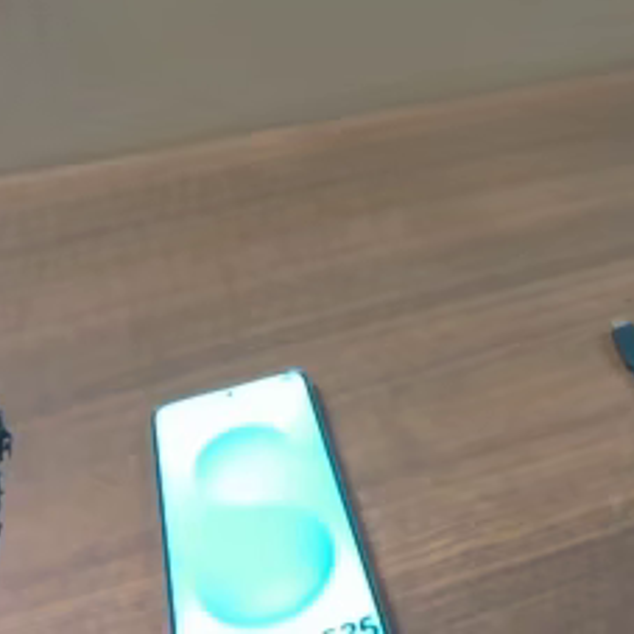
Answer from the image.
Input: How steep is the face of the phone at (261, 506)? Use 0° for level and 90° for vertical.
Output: 1°
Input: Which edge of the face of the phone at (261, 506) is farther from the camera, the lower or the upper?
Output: Upper
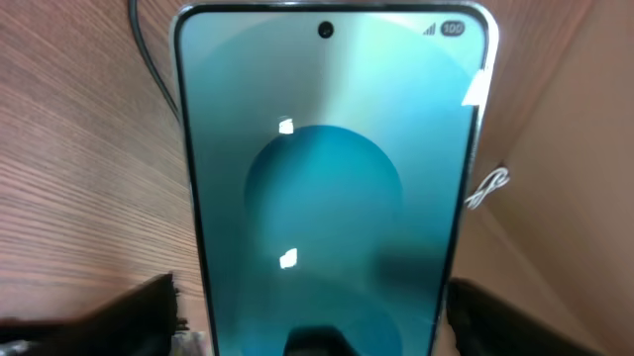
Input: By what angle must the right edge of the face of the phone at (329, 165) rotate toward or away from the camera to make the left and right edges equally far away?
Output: Turn it toward the camera by 3°
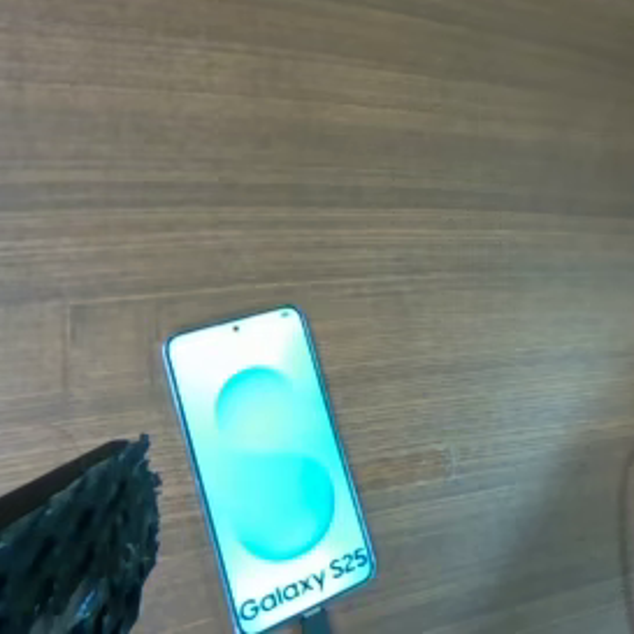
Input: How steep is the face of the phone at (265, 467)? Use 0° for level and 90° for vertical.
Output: 2°
